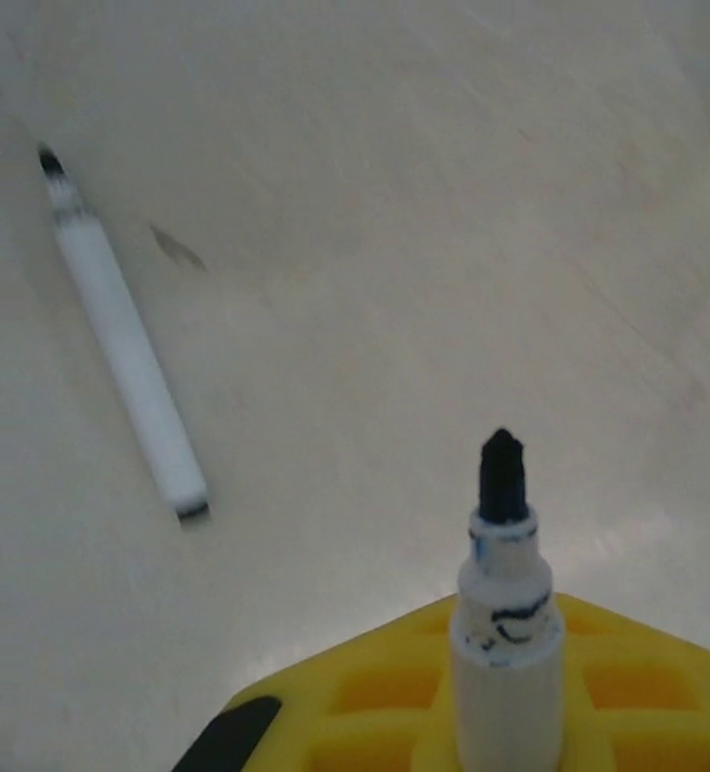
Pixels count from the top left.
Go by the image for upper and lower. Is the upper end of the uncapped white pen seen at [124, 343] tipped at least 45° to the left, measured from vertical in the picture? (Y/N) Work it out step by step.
Ends: upper [43, 145]; lower [194, 516]
Result: N
